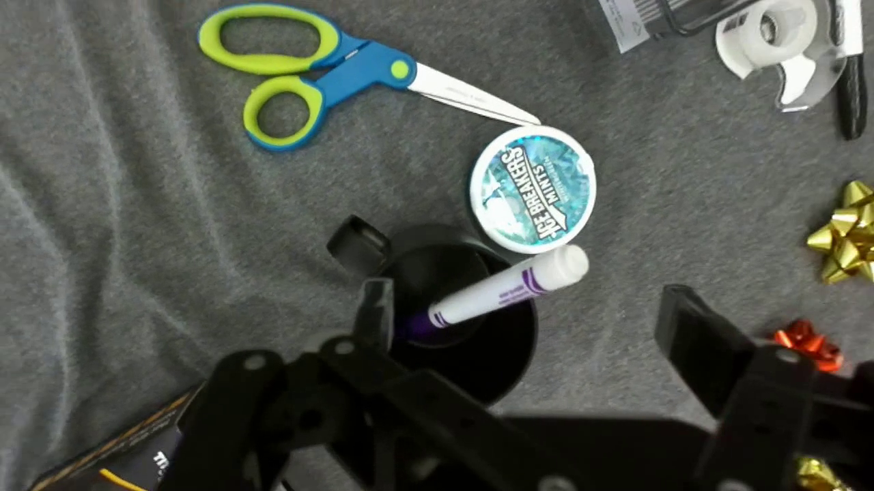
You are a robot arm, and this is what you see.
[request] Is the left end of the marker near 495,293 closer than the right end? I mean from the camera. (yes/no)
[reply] no
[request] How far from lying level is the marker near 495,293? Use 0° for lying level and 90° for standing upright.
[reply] 49 deg
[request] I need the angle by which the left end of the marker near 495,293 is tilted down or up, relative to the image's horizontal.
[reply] down by 22 deg
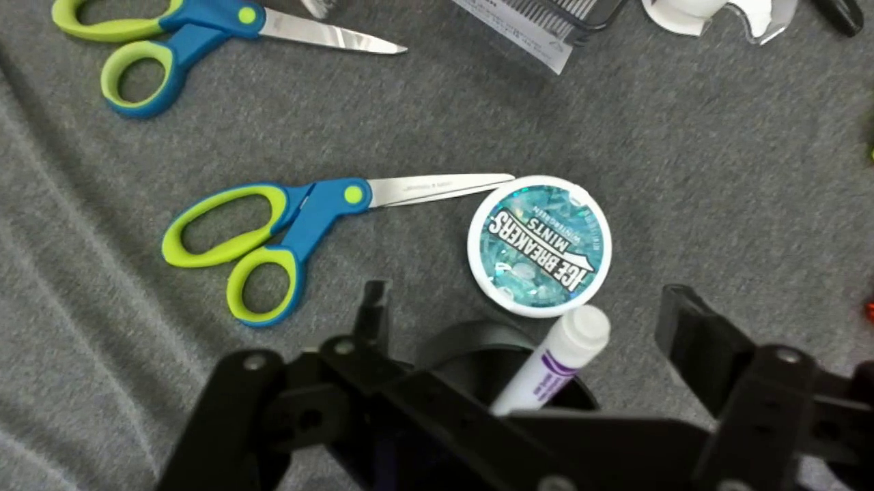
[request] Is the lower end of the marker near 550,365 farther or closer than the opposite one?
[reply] farther
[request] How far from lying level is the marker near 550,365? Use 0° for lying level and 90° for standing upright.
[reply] 46 deg
